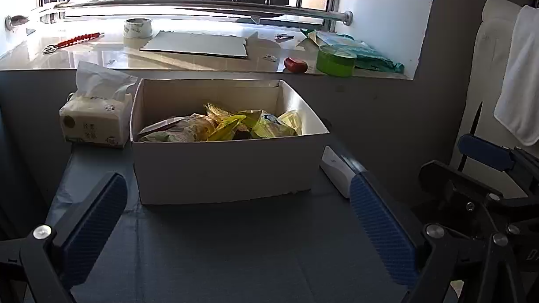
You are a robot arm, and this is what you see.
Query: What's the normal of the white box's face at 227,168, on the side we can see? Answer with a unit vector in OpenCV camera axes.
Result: (0.32, 0.60, -0.74)
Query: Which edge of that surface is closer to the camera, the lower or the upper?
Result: the upper edge
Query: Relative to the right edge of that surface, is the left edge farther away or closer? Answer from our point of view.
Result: closer
